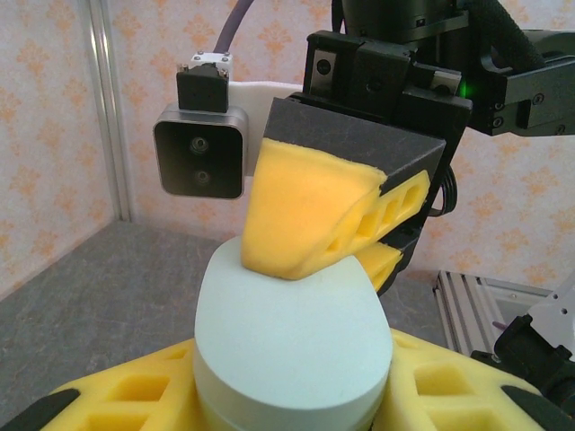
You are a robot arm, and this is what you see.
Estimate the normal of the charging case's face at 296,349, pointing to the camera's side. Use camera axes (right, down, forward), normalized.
[0.11, -0.86, -0.49]
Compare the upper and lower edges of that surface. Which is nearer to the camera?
lower
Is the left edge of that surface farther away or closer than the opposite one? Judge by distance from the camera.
closer
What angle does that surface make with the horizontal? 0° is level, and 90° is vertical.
2°
